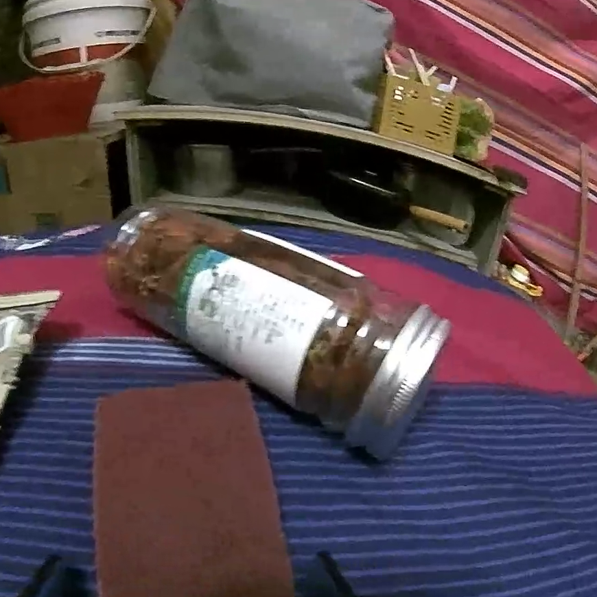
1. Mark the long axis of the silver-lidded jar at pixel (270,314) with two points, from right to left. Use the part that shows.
(422,402) and (110,242)
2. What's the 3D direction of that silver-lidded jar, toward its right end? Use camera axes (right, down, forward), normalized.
x=0.82, y=0.39, z=-0.43
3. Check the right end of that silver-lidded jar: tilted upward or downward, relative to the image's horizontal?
Down
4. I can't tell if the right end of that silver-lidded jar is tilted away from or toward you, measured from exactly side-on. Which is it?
Toward
